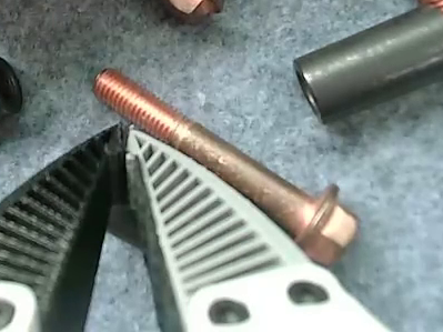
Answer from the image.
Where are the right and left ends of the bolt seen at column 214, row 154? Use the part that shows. column 349, row 244 and column 96, row 76
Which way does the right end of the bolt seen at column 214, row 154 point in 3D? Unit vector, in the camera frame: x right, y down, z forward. x=0.84, y=0.54, z=-0.08
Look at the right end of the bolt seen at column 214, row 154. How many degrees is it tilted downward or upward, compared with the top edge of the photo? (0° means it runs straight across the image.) 34 degrees downward
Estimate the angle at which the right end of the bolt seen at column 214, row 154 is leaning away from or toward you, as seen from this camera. 6 degrees toward me
